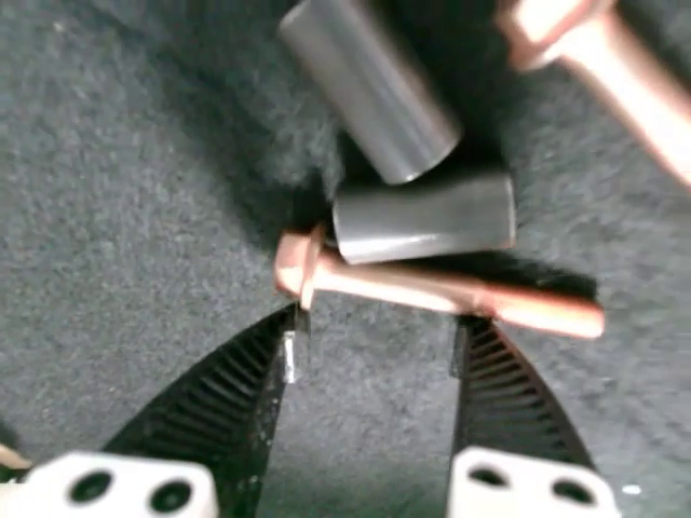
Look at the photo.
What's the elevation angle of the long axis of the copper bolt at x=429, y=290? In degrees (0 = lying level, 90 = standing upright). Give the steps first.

Ends: left x=274, y=263; right x=605, y=321
Axis, right to left (right, down, forward): x=-0.98, y=-0.17, z=0.03
Up: x=-0.17, y=0.55, z=-0.82
Result: 3°

